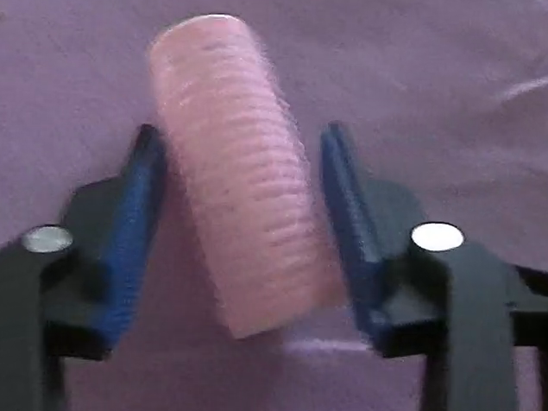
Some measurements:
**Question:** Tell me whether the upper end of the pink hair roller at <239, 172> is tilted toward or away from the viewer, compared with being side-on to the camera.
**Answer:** away from the viewer

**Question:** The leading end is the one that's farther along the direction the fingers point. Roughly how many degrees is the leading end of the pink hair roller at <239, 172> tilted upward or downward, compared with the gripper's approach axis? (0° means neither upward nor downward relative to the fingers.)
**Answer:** upward by 41°

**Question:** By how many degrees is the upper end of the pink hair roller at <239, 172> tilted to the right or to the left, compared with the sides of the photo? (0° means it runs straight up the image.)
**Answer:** to the left by 19°

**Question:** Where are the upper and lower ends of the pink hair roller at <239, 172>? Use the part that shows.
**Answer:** <190, 19> and <292, 323>

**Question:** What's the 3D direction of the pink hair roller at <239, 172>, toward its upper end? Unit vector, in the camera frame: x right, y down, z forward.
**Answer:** [-0.33, -0.93, 0.17]

